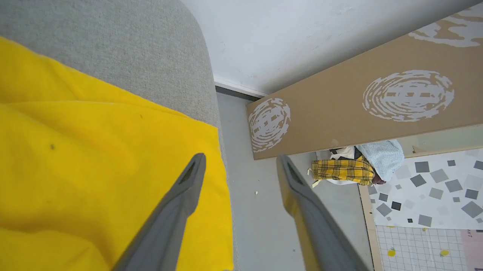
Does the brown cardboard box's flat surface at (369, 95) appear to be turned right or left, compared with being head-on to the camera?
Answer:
left
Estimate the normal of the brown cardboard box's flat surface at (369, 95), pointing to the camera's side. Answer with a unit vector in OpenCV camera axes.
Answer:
x=-0.75, y=-0.01, z=-0.67
